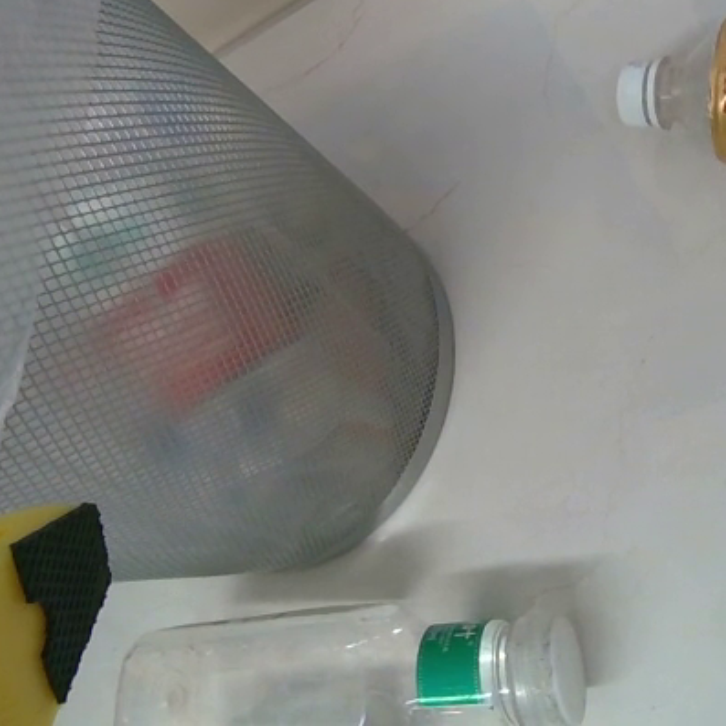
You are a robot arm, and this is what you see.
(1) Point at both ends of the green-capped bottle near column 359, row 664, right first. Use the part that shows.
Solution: column 583, row 664 and column 122, row 663
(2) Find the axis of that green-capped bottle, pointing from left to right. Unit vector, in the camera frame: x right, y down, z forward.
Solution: x=0.86, y=-0.15, z=-0.48
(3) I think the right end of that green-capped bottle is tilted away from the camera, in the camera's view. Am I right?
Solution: No.
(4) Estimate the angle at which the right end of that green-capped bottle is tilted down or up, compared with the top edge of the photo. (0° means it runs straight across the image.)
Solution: 0 degrees.
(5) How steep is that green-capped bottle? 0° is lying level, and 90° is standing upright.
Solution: 5 degrees.
